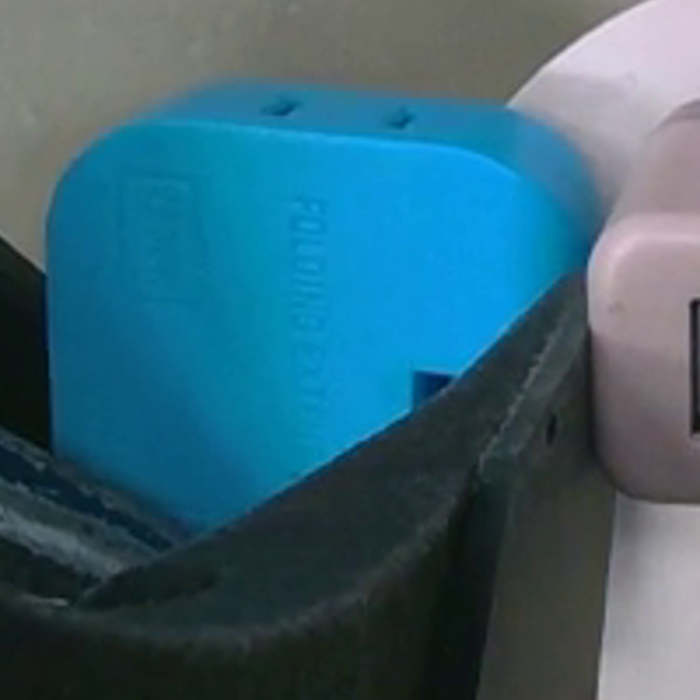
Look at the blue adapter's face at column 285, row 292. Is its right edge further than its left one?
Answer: No.
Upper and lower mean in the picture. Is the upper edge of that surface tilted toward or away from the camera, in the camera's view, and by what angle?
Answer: Toward by 21°.
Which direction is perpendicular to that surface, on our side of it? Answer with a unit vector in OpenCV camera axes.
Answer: (-0.33, 0.37, -0.87)
